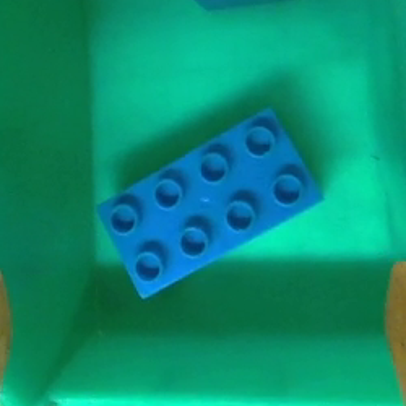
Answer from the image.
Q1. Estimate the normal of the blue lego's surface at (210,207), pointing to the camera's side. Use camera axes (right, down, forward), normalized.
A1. (-0.15, 0.10, -0.98)

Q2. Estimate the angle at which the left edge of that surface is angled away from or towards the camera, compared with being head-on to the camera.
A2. Away by 8°

